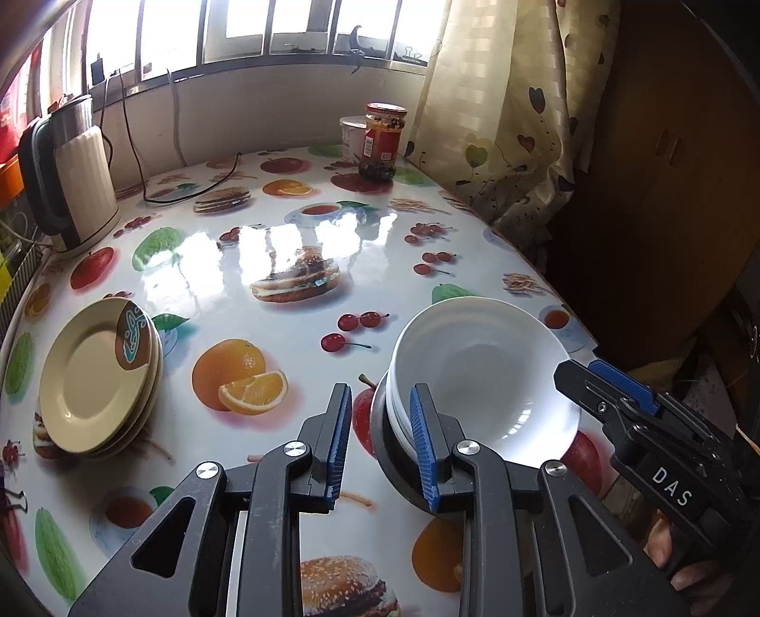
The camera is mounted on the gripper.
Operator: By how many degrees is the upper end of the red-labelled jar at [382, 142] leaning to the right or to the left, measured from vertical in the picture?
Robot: right by 10°
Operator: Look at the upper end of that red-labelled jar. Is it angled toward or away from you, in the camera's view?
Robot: toward
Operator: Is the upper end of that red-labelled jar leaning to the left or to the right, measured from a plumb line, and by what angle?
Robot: right by 1°
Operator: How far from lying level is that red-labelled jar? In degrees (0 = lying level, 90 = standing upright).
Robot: 89°
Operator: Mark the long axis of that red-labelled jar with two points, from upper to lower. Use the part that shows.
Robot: [389, 103] and [375, 181]
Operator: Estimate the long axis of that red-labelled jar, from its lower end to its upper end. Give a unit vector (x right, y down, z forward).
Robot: (0.16, -0.67, -0.73)
